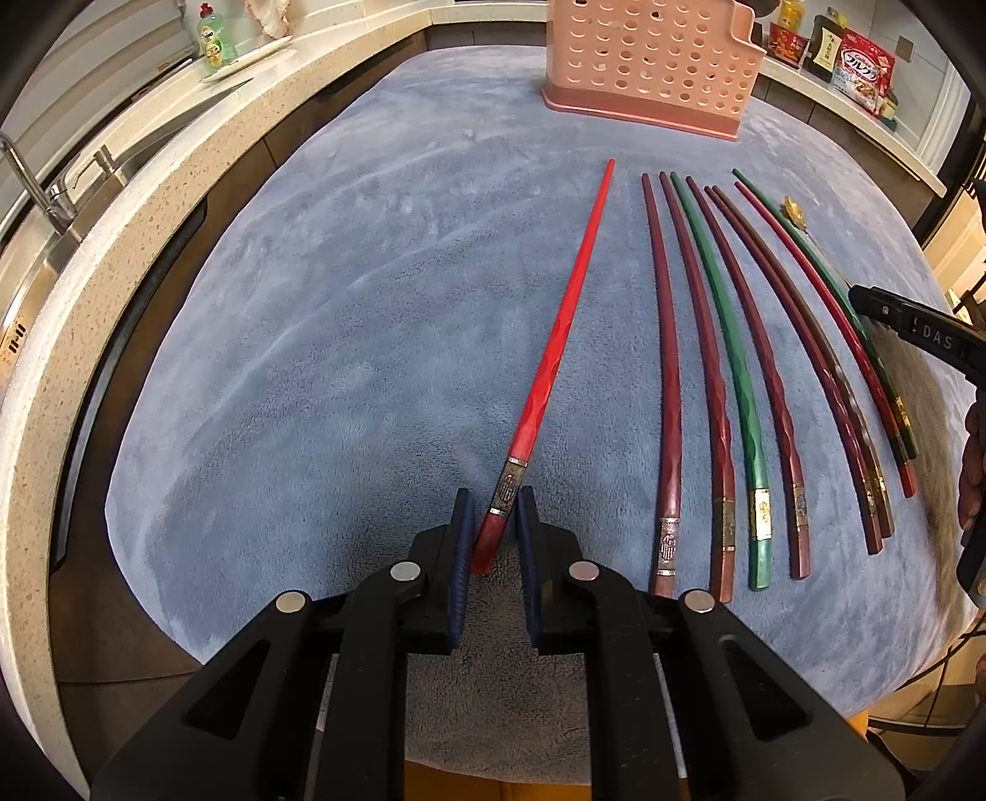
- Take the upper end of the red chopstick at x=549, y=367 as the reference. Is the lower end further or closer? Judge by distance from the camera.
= closer
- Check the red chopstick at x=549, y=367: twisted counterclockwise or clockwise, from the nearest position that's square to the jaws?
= clockwise
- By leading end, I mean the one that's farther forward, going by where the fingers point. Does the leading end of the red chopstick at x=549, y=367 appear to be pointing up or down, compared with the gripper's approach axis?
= up
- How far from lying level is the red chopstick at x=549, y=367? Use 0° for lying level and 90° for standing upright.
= 0 degrees
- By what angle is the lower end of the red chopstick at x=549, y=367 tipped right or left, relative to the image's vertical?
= 18 degrees left
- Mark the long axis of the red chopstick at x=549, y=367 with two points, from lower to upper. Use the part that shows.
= x=476, y=574 and x=611, y=159
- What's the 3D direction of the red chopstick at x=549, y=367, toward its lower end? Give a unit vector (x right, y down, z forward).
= (-0.34, 0.87, -0.36)
